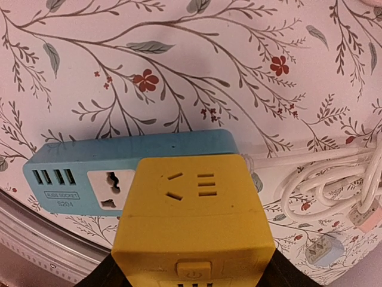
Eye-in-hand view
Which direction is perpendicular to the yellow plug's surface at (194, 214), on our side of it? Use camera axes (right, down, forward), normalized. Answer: (-0.03, -0.87, -0.49)
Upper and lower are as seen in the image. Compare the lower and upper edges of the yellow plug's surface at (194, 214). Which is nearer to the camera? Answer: The lower edge.
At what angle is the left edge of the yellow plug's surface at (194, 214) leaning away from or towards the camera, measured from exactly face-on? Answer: Away from the camera by 2°.
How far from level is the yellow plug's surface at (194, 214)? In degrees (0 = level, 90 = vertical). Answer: 87°.
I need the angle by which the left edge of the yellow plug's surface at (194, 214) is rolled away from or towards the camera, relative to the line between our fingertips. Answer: 0°.
